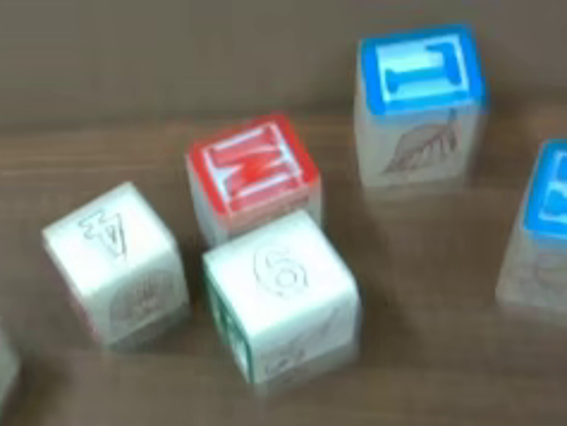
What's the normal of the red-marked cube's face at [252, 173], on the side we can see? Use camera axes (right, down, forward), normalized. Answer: x=-0.05, y=-0.63, z=-0.77
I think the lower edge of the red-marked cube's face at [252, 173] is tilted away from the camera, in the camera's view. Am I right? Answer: No
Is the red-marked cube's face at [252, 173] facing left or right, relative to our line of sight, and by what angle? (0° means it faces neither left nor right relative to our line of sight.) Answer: 6 deg left
